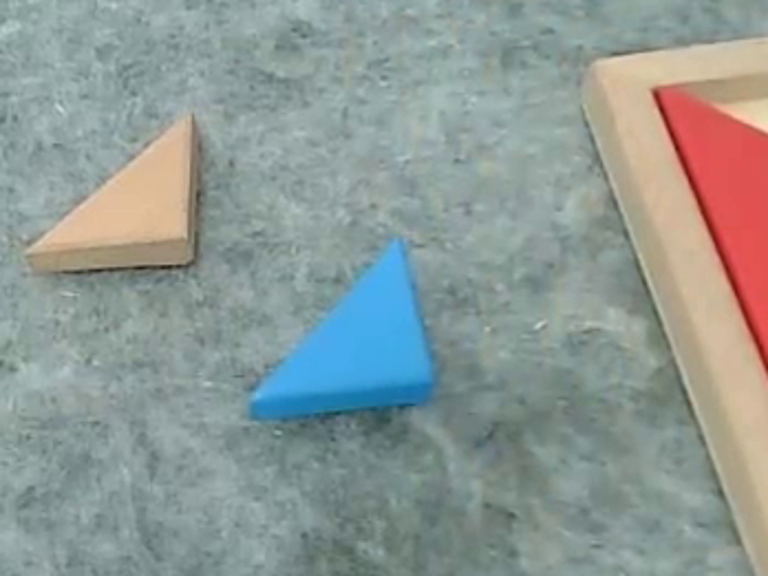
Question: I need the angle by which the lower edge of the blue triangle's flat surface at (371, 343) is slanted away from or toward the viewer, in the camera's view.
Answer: 34° toward

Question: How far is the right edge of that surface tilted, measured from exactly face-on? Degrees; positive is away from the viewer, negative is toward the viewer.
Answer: 4

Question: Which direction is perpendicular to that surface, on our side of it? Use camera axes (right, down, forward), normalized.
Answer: [0.07, -0.60, -0.79]

